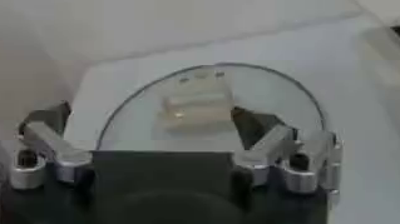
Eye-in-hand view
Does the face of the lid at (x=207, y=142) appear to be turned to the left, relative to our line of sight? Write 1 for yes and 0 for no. 1
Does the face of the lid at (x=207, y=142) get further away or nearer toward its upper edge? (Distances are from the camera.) further away
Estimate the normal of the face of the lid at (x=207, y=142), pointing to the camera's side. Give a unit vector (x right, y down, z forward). x=-0.20, y=-0.77, z=-0.61
